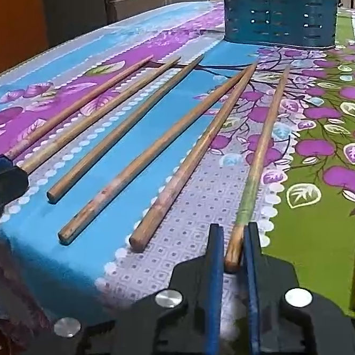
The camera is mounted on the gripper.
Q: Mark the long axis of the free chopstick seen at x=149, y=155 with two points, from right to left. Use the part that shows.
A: x=242, y=73 and x=60, y=241
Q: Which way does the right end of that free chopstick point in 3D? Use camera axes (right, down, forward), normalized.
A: x=0.51, y=-0.57, z=0.64
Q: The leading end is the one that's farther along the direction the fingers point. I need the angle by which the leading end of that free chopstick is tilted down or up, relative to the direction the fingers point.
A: up by 20 deg
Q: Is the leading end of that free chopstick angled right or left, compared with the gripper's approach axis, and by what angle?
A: right by 25 deg
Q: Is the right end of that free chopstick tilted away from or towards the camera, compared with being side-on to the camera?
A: away
